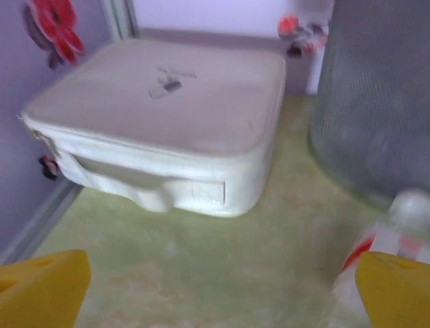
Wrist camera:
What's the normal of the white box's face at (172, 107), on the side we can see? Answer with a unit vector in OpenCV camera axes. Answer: (-0.01, -0.69, -0.72)
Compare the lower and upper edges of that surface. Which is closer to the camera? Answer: lower
